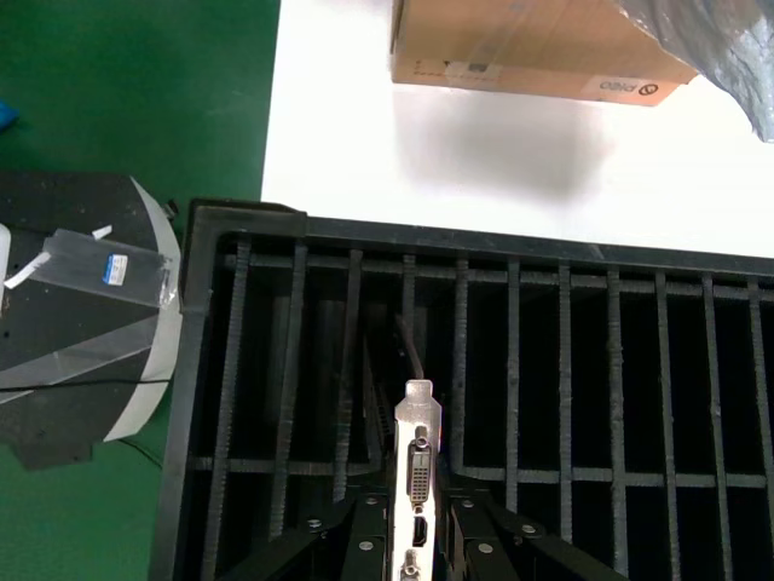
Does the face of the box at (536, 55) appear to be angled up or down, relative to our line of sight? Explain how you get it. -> Normal (right, down, forward): x=-0.03, y=0.99, z=-0.17
Result: Down
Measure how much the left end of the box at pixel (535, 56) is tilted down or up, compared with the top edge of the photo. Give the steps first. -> Ends: left (392, 46); right (697, 68)
Result: Up by 4°
